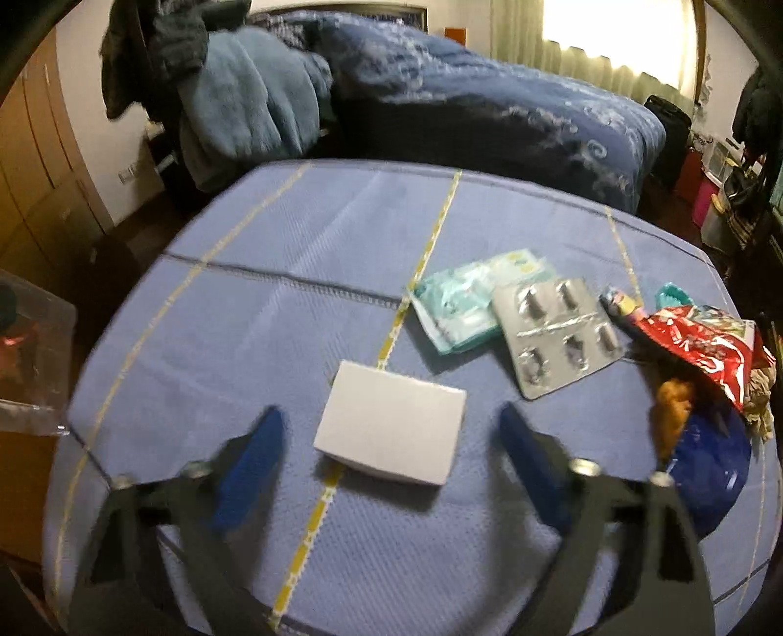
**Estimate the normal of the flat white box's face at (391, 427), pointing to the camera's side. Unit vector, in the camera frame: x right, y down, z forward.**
x=-0.06, y=-0.53, z=-0.84

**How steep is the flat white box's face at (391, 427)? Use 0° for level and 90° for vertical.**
6 deg

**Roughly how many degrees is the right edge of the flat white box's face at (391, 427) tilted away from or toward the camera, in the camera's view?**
Toward by 3 deg

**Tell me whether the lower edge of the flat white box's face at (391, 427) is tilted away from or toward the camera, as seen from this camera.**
Toward

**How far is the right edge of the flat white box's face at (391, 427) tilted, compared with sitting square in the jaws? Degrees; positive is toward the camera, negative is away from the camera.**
3

